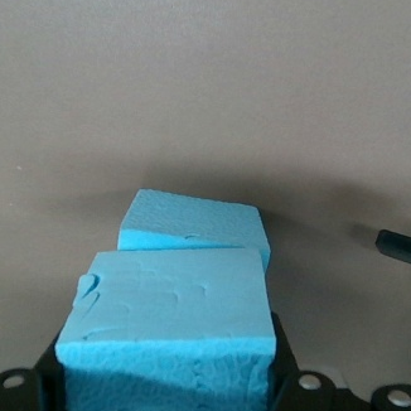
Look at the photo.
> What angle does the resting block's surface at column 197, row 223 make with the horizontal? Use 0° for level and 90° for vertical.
90 degrees.
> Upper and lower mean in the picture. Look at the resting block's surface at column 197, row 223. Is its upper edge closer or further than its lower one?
Further.
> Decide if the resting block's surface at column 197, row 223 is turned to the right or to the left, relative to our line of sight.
Right.
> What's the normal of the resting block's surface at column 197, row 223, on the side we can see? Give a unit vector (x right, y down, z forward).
x=0.14, y=-0.95, z=-0.29
